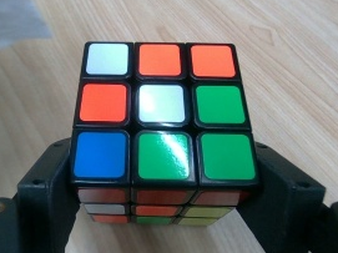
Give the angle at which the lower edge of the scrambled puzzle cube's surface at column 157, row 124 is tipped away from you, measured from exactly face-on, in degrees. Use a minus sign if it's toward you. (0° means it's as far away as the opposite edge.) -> -31
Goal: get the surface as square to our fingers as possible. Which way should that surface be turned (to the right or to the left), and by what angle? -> turn it 1 degree to the right
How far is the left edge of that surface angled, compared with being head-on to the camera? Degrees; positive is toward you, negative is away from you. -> 6
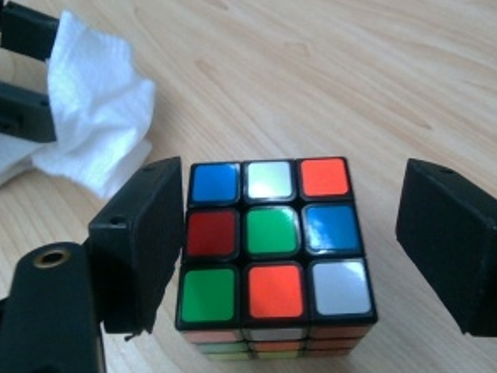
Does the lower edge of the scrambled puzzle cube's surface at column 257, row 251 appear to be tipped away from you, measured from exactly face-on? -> no
